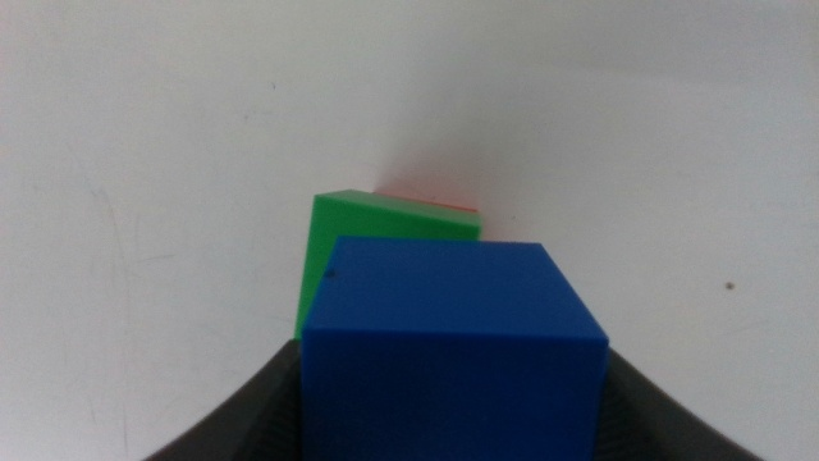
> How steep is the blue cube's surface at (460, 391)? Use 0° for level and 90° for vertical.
11 deg
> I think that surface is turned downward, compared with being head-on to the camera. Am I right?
yep
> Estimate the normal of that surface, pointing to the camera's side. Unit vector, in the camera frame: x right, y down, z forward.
x=0.05, y=0.18, z=-0.98
